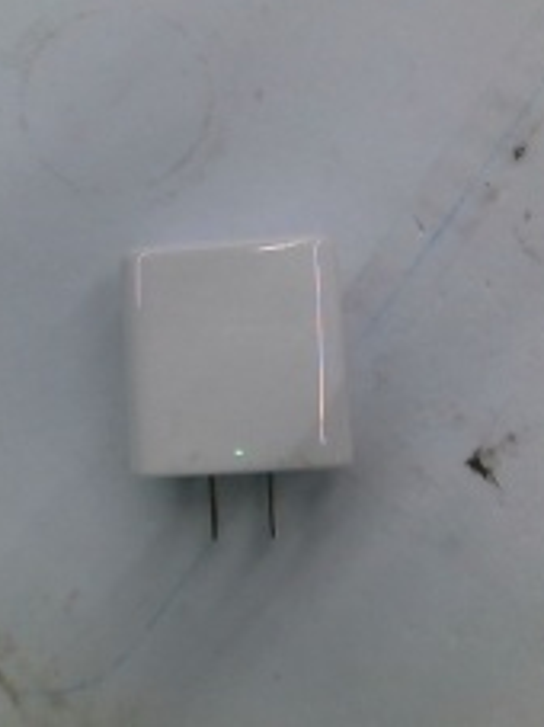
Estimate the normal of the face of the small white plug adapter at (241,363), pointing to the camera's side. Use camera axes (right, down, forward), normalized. [0.01, -0.06, -1.00]
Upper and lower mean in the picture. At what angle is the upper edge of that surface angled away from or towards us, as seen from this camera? 3° away
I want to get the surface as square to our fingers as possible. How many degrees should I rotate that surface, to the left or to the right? Turn it 6° right
